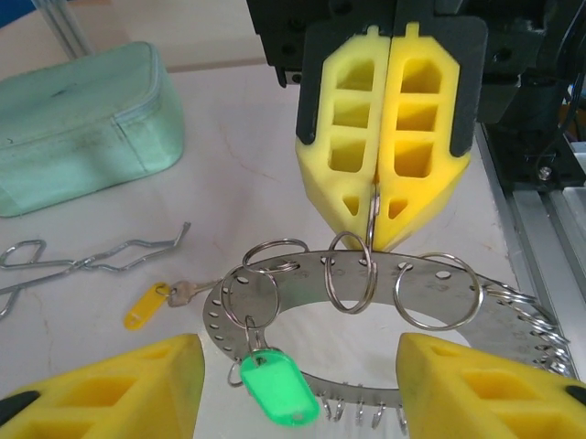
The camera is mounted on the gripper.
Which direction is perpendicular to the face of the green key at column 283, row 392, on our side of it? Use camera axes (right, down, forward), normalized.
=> (0.03, 0.34, -0.94)
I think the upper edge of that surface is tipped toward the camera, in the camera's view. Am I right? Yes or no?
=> yes
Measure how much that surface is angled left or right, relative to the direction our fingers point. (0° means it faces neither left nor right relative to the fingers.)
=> 2° right
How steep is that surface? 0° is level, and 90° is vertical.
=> 64°
